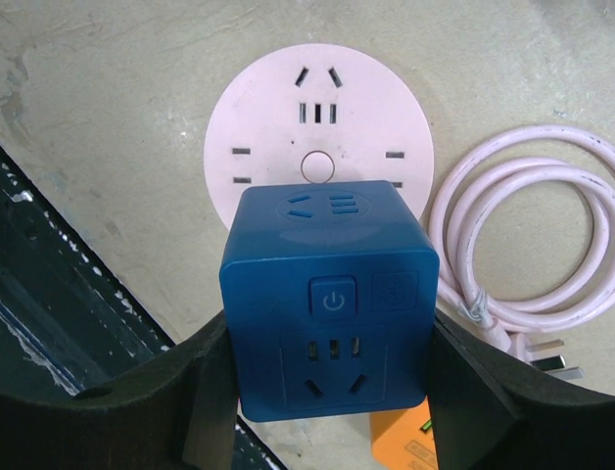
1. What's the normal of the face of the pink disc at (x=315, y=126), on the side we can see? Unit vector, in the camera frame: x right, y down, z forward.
[-0.11, 0.27, -0.96]
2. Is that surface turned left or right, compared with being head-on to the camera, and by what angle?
5 degrees left
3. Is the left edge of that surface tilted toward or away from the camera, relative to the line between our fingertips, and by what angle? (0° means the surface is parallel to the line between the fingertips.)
2 degrees away
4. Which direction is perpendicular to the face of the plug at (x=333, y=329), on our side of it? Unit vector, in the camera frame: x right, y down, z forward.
[0.00, 0.35, -0.94]
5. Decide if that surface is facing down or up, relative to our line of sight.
Down
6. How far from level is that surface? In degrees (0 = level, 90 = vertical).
8 degrees
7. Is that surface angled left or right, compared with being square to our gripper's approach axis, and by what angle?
5 degrees right
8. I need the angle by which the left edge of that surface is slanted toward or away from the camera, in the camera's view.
4 degrees toward
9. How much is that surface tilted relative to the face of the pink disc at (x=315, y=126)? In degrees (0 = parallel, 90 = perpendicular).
8 degrees
